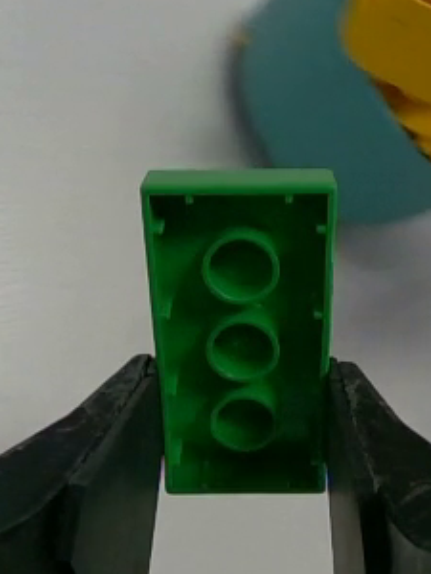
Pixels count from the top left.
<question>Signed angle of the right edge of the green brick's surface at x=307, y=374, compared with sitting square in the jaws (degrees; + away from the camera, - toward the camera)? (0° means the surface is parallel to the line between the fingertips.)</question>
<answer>1</answer>
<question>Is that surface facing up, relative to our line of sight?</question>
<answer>No.</answer>
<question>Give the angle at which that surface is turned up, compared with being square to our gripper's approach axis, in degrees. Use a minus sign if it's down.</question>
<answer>29</answer>
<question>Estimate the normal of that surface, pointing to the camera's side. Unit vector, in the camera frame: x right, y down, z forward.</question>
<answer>x=-0.07, y=0.37, z=-0.93</answer>
